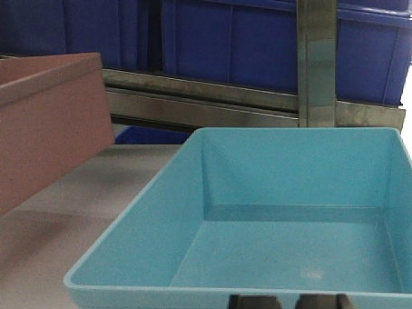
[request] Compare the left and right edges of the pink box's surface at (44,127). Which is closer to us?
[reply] left
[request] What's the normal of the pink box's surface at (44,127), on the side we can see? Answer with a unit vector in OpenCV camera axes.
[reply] (0.92, -0.05, -0.39)
